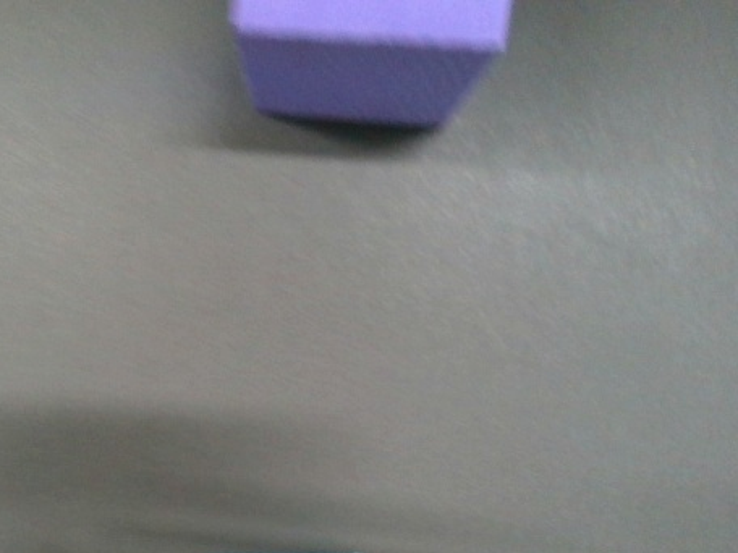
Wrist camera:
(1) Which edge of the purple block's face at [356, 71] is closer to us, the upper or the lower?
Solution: Upper
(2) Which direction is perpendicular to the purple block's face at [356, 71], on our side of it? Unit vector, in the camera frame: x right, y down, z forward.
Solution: x=-0.12, y=0.99, z=-0.09
